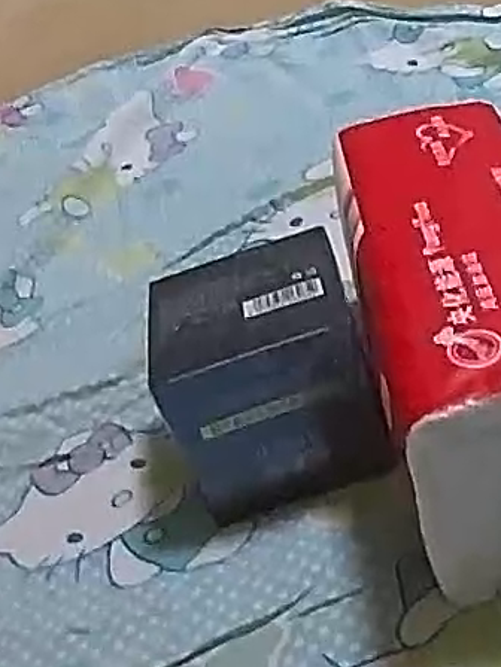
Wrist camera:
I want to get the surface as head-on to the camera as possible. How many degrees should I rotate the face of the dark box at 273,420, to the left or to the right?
turn it to the left by 7°
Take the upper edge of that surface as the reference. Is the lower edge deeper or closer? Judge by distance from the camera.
deeper
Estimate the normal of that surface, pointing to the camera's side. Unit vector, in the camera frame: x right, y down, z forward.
(0.07, 0.50, -0.86)
